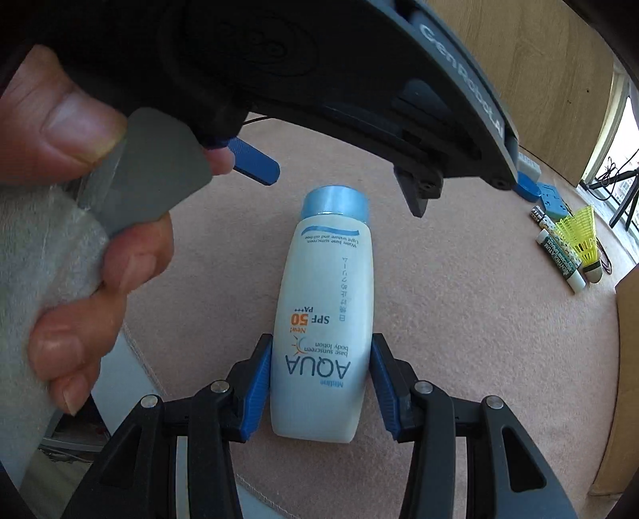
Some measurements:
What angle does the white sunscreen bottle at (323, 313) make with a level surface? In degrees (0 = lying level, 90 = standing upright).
4°
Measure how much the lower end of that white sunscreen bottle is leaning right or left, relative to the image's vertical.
Left by 6°
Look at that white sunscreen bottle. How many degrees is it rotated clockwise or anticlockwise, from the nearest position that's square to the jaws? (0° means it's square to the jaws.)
Clockwise by 8°
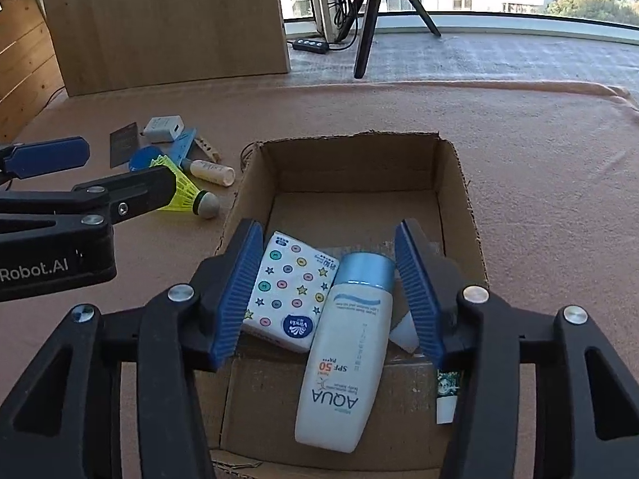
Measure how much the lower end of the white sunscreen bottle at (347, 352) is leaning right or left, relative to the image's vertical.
Left by 14°
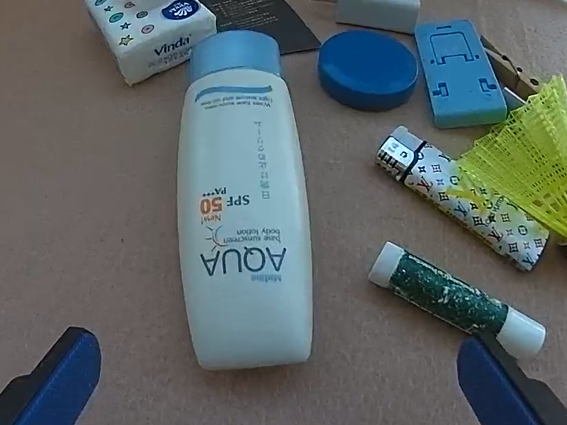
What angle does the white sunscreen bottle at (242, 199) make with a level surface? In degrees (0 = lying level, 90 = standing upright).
3°
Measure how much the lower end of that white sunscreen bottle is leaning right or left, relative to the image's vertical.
Right by 3°
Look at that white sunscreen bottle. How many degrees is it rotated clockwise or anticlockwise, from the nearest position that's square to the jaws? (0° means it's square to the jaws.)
Anticlockwise by 6°
